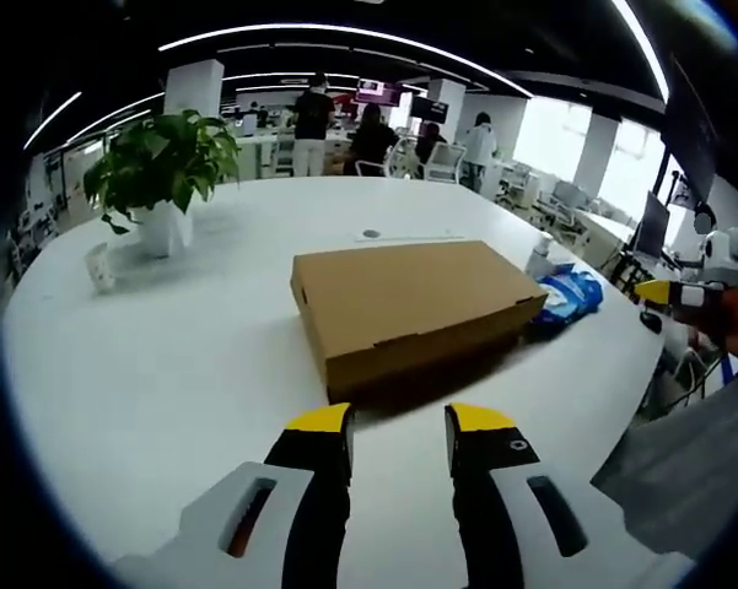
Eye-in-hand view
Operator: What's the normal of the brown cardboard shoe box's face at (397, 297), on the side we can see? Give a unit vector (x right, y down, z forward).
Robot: [0.08, -0.76, -0.64]
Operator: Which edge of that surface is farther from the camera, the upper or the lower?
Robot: the upper edge
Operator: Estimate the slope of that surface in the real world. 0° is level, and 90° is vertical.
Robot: 2 degrees
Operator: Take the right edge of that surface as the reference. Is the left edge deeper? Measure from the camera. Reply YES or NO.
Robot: NO
